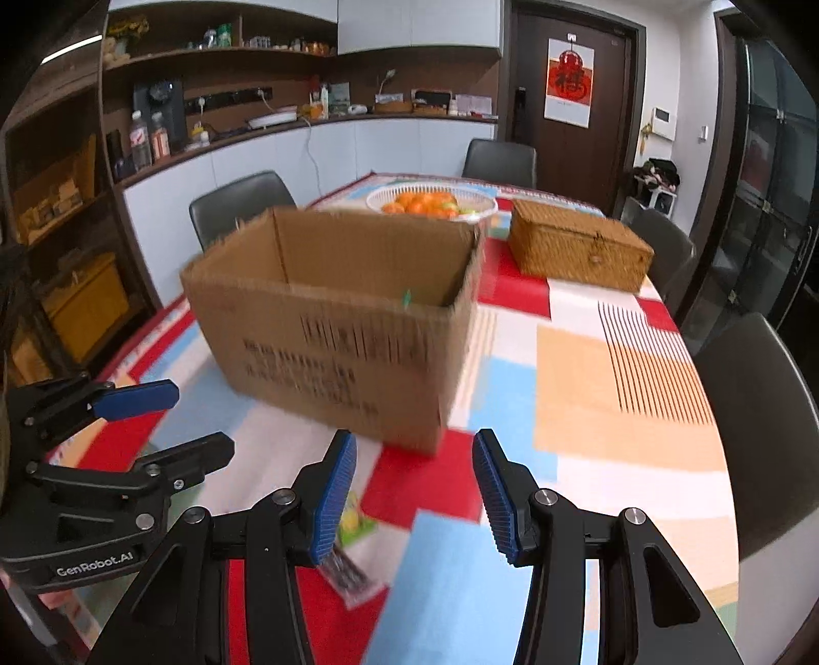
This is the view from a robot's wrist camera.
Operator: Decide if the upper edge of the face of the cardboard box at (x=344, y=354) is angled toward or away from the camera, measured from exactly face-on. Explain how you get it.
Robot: Normal (right, down, forward): x=-0.31, y=0.63, z=-0.72
Result: toward the camera
